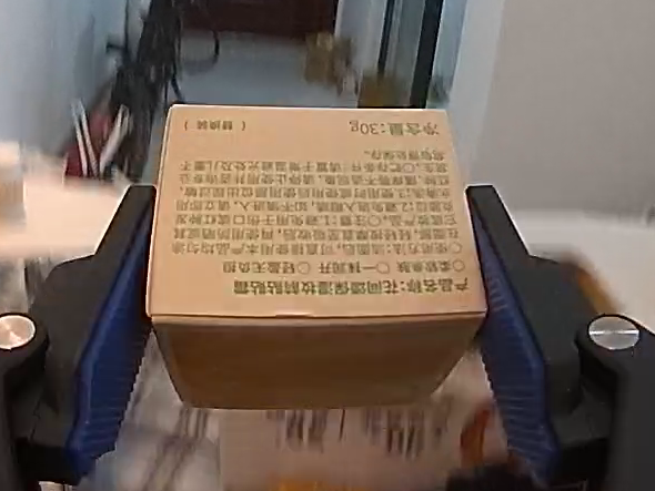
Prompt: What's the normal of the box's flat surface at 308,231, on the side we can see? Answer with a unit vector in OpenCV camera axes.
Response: [0.06, -0.49, -0.87]

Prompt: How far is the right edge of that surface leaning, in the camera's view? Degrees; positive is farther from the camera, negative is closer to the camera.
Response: 3

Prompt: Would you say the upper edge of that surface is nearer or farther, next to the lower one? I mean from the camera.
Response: farther

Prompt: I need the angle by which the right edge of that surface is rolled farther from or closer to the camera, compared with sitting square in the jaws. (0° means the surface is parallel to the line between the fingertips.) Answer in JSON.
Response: {"direction": "farther", "degrees": 2}

